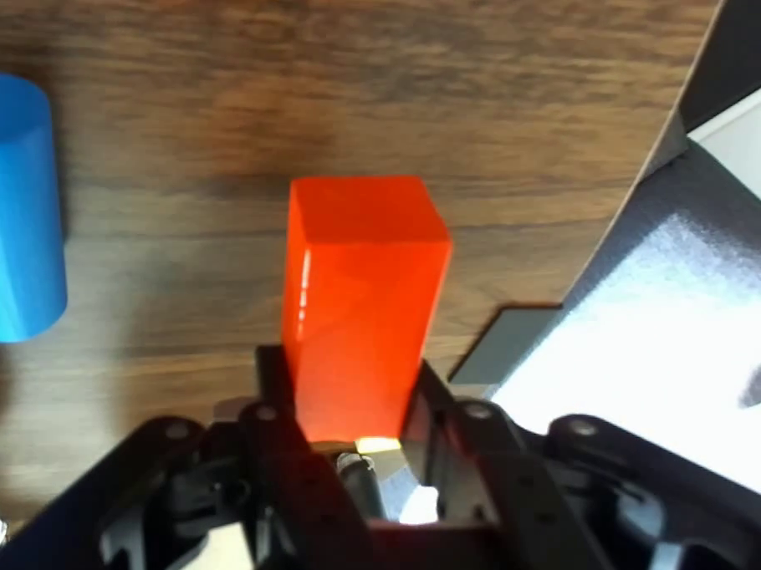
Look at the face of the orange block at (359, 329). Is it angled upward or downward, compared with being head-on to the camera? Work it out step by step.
Normal (right, down, forward): x=0.23, y=0.59, z=-0.77
Result: Down.
